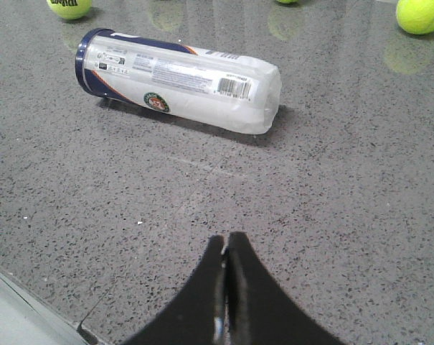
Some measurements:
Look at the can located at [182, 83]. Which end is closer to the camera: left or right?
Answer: The right end.
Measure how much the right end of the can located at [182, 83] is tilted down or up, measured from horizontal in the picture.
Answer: 15 degrees down.
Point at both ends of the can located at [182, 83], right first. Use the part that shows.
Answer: [278, 109] and [76, 53]
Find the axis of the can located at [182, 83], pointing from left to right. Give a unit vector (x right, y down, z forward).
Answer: x=0.90, y=0.31, z=-0.30
